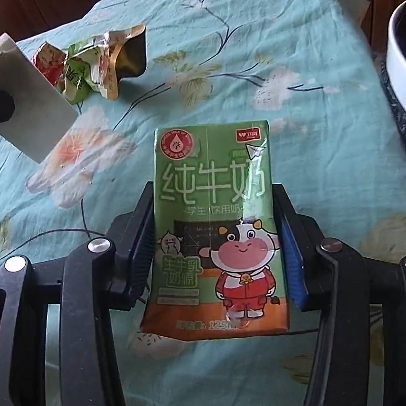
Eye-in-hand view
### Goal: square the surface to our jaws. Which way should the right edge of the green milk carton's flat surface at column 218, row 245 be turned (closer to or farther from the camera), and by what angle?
Turn it farther from the camera by 8 degrees

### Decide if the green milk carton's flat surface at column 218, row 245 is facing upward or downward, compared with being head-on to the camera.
Up

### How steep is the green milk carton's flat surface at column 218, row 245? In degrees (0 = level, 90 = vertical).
10 degrees

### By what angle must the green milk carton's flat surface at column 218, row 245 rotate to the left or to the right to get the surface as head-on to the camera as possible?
Turn it right by 6 degrees

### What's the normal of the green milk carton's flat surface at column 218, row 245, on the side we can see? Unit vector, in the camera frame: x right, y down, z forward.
x=-0.15, y=-0.33, z=-0.93

